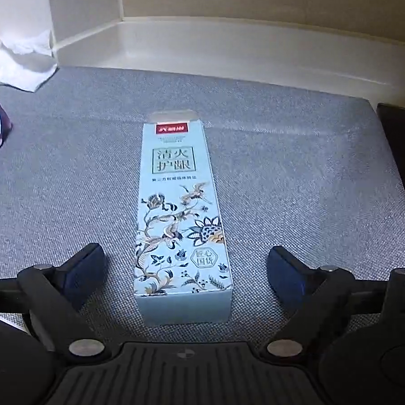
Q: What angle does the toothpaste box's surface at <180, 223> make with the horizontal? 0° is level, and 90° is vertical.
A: 1 degree
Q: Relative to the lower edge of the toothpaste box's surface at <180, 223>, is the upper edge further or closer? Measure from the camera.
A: further
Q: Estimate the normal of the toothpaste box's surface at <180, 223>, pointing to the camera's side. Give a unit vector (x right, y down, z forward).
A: [-0.03, -0.73, -0.68]
